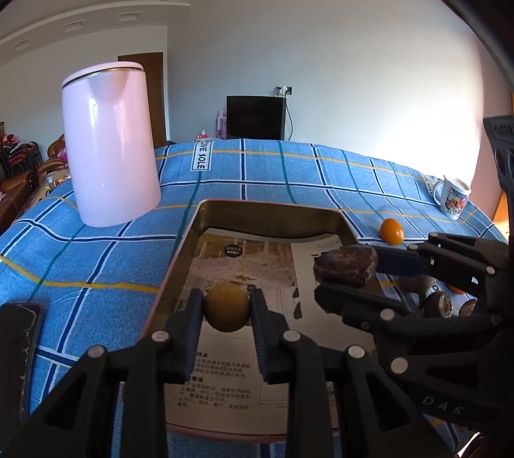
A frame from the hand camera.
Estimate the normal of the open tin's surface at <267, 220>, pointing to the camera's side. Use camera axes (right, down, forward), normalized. x=-0.04, y=0.60, z=-0.80
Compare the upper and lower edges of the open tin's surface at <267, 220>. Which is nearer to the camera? The upper edge.
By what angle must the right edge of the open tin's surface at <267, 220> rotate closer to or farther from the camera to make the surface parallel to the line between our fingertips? Turn it farther from the camera by 9 deg.
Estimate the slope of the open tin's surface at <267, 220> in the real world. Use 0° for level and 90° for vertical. 86 deg.
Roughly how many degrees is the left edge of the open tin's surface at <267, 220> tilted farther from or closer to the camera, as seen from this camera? 0 deg.
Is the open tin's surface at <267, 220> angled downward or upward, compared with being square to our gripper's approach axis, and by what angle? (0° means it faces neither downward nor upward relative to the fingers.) Downward by 26 deg.
